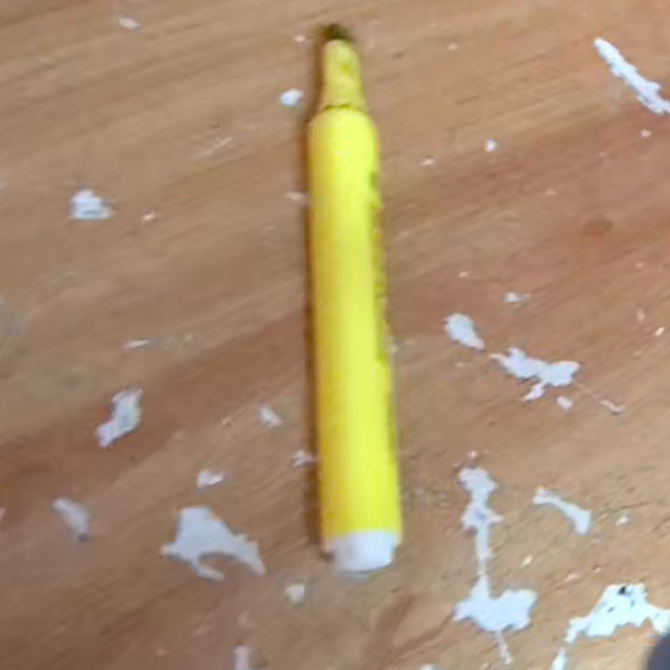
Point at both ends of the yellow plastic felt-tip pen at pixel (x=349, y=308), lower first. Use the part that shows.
(x=362, y=571) and (x=336, y=27)
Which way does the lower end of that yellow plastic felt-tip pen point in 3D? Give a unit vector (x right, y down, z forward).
x=0.03, y=0.93, z=-0.38
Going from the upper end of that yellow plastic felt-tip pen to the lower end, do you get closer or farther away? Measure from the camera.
closer
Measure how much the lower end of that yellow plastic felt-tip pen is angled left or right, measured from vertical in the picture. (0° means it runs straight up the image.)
right by 3 degrees
